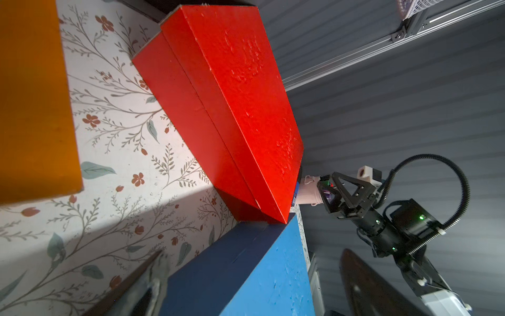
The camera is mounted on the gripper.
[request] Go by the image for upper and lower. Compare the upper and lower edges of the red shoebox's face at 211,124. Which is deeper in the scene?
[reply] lower
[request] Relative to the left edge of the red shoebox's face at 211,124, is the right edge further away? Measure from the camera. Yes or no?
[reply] no
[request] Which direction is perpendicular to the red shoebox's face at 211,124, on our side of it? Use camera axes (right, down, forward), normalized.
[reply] [-0.35, 0.59, -0.73]
